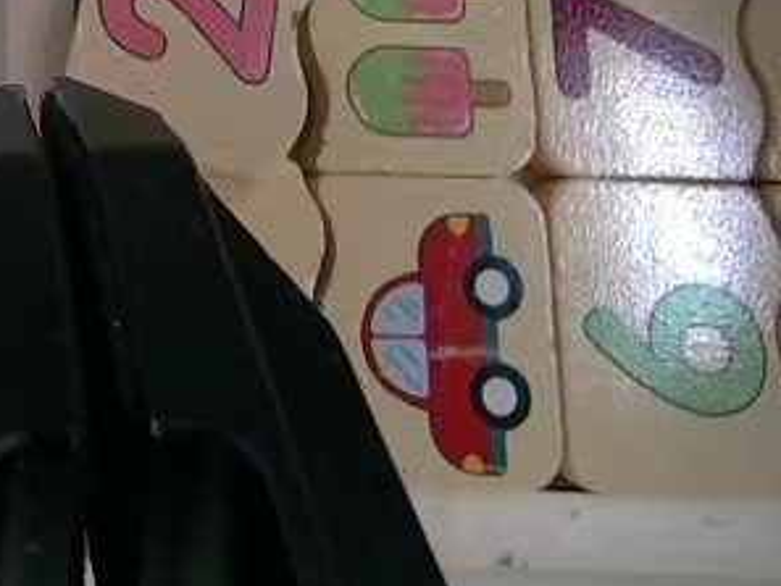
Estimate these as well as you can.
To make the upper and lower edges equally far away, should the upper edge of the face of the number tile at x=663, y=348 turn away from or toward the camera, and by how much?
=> turn it 3 deg away from the camera
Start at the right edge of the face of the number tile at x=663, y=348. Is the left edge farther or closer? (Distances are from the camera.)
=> closer
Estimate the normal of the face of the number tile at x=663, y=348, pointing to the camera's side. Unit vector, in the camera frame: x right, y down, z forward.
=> (0.41, 0.03, -0.91)
